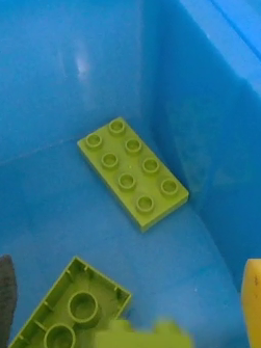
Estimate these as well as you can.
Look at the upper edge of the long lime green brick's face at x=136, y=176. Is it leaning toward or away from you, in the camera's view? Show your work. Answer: Normal (right, down, forward): (-0.05, -0.47, -0.88)
Result: away
